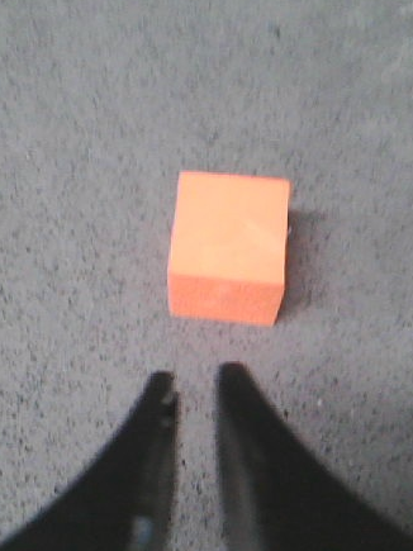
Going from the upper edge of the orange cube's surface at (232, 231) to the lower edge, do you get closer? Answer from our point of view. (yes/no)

Yes.

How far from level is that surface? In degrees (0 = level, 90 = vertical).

0 degrees.

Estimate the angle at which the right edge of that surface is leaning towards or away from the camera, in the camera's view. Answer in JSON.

{"direction": "away", "degrees": 5}

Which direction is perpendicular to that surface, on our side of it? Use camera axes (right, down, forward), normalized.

(0.04, -0.44, -0.90)

